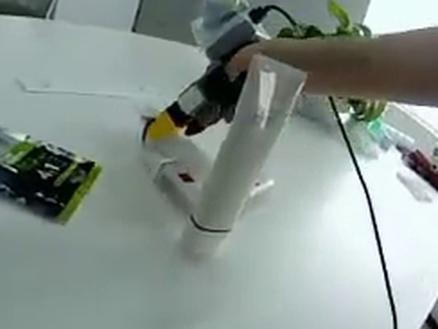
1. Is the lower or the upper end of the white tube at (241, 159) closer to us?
the upper end
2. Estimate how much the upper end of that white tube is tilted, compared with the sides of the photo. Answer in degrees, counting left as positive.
-25
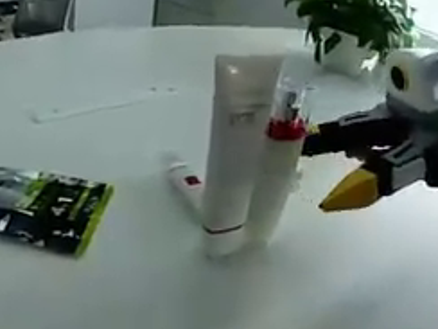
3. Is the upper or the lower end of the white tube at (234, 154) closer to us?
the upper end
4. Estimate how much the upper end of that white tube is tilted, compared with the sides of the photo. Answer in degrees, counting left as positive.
-9
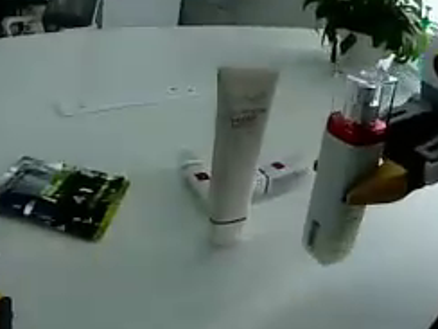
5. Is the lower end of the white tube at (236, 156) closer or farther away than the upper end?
farther away
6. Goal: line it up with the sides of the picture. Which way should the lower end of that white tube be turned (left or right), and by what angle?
turn it 10° right
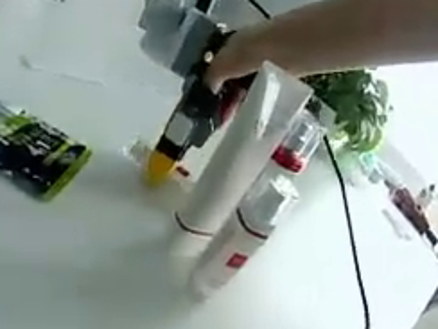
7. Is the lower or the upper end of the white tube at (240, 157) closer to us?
the upper end
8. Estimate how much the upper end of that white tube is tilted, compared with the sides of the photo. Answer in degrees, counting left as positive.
-33
